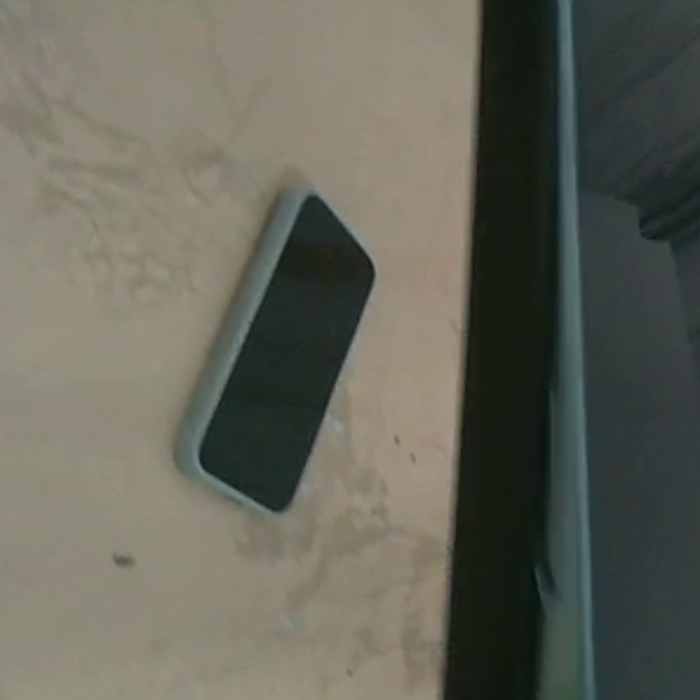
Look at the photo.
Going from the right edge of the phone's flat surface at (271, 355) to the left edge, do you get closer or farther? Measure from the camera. Closer.
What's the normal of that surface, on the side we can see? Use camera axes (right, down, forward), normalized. (0.82, 0.04, -0.57)
